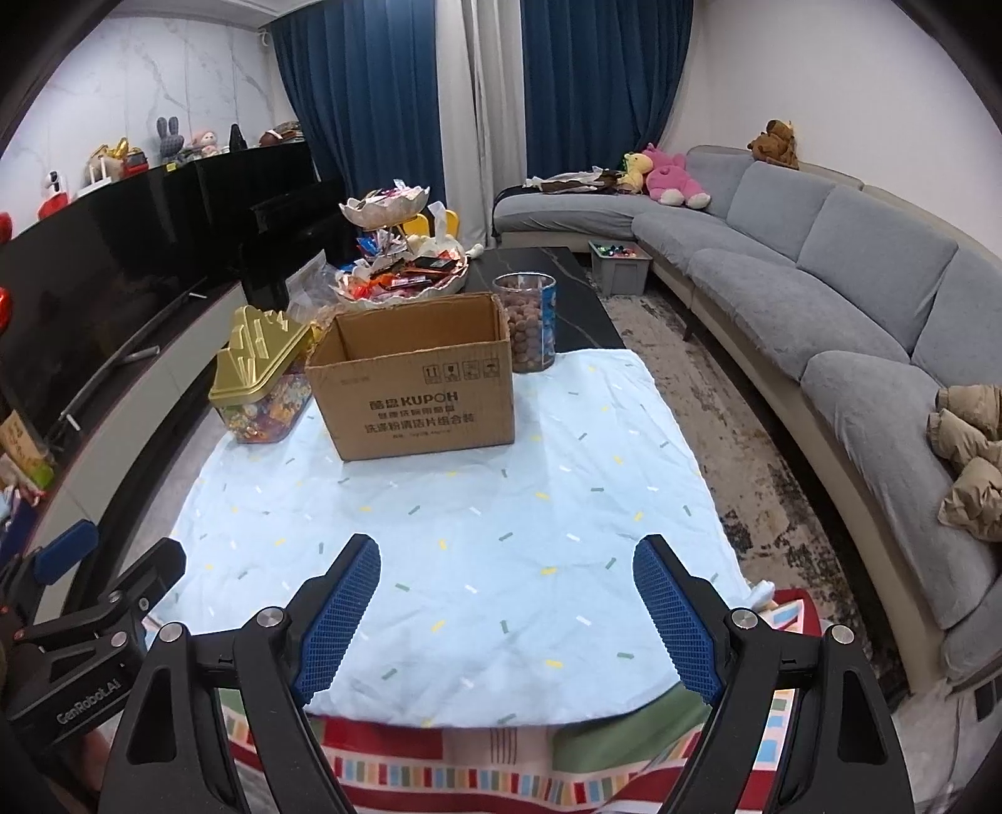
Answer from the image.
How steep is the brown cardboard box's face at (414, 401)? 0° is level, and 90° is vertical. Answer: 89°
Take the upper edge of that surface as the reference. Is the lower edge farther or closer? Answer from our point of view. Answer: Farther
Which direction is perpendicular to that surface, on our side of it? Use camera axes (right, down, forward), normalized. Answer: (0.09, 0.63, -0.77)
